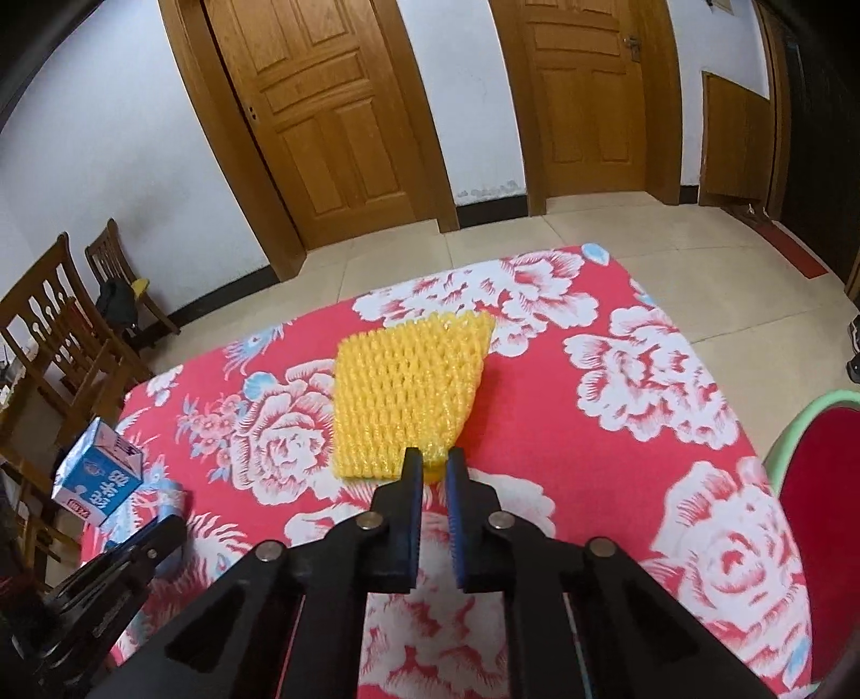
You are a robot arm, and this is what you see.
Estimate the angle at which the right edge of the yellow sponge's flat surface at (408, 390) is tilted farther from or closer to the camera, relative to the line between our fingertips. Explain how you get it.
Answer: Normal (right, down, forward): (-0.35, -0.53, -0.77)
Line between the fingertips: (1.00, 0.00, 0.00)
Result: closer by 21°
